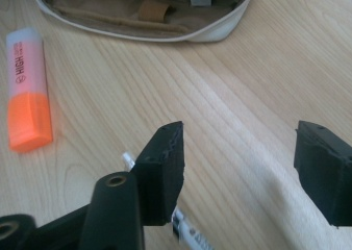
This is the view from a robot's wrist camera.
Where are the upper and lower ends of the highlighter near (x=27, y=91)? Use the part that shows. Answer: (x=23, y=26) and (x=31, y=151)
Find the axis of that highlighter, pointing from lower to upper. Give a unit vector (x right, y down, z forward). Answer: (-0.32, -0.82, 0.48)
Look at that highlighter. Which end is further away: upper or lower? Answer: the upper end
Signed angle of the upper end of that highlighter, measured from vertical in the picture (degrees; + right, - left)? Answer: -4
